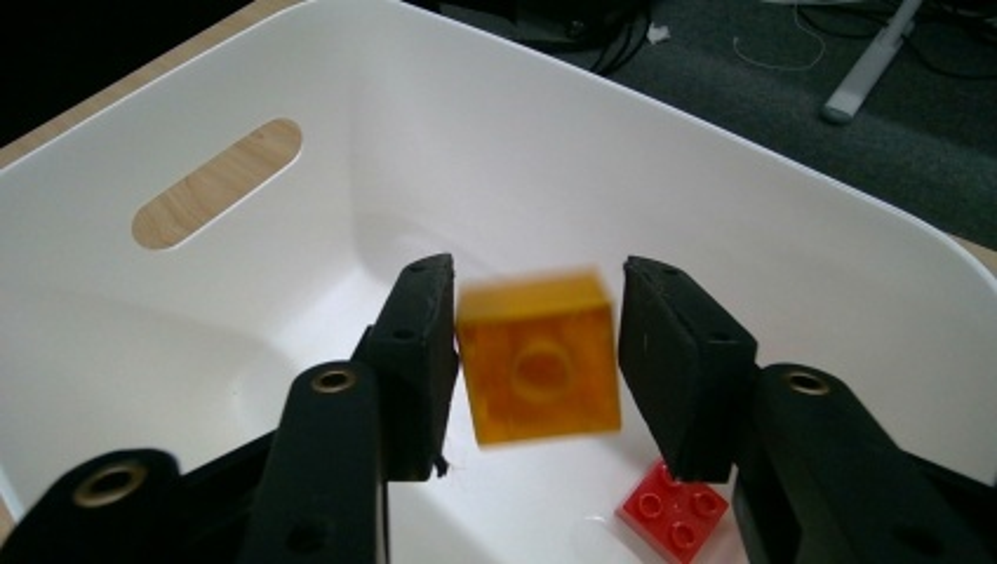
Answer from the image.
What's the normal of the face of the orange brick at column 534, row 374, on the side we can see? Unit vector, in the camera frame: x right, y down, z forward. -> [0.00, 0.31, -0.95]
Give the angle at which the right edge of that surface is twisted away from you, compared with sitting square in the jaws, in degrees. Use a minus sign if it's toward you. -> 0
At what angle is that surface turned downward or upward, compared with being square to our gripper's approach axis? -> 0 deg.
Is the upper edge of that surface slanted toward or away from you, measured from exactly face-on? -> Toward me.
